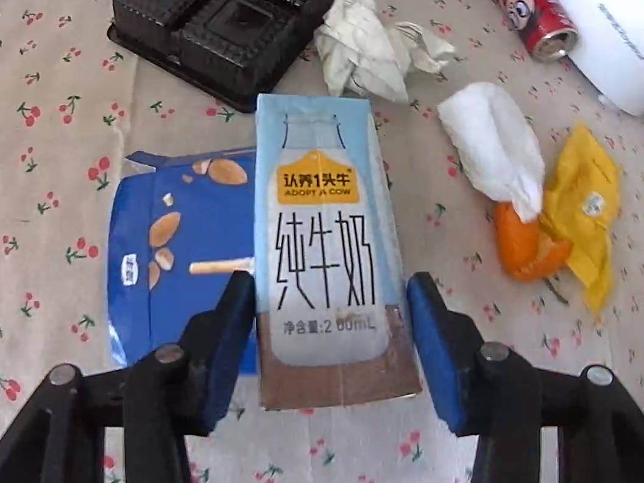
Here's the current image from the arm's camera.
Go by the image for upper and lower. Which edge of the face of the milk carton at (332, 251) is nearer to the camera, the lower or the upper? The lower edge.
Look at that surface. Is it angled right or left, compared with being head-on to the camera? Right.
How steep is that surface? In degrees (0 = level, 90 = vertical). 14 deg.
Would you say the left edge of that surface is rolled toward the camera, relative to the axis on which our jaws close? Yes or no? Yes.
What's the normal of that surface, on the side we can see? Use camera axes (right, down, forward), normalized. x=0.14, y=-0.42, z=-0.90
